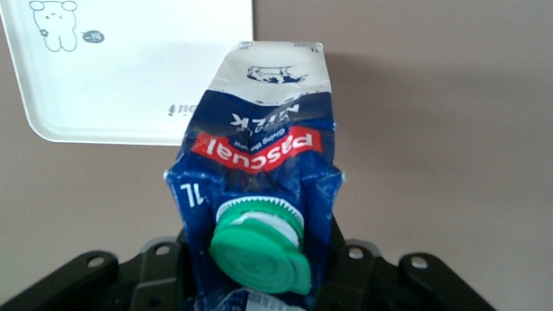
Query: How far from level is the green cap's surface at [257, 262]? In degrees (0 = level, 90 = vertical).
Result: 10 degrees.
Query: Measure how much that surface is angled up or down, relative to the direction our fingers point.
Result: Down by 17 degrees.
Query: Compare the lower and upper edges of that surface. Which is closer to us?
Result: Upper.
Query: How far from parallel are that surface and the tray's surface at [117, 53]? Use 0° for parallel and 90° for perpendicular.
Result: 10 degrees.
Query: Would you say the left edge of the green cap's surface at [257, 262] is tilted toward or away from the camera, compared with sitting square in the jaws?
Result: Away.
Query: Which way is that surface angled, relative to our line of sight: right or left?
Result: Left.
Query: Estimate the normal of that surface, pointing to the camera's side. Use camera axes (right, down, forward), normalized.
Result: [-0.25, 0.53, -0.81]
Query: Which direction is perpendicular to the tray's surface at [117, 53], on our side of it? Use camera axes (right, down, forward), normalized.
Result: [-0.10, 0.46, -0.88]
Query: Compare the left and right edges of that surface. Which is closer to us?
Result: Right.
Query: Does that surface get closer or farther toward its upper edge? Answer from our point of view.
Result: Closer.
